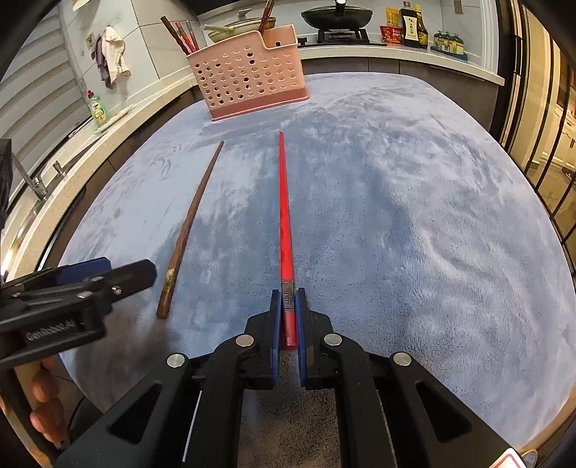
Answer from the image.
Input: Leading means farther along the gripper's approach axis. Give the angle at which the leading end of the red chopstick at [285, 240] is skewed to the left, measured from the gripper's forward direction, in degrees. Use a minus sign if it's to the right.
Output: 3
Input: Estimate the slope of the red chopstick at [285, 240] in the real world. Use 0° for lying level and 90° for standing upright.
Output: 2 degrees
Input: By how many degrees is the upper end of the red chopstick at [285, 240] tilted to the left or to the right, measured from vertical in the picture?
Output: 3 degrees to the left
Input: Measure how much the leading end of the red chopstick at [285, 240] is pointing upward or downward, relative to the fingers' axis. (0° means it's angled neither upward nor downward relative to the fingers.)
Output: 36 degrees upward
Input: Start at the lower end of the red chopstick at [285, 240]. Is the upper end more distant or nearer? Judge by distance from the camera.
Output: more distant
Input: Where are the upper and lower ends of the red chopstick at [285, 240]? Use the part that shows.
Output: [280, 131] and [291, 350]
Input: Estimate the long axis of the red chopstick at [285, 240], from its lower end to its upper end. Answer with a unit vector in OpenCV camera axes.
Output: x=-0.04, y=-0.76, z=0.65
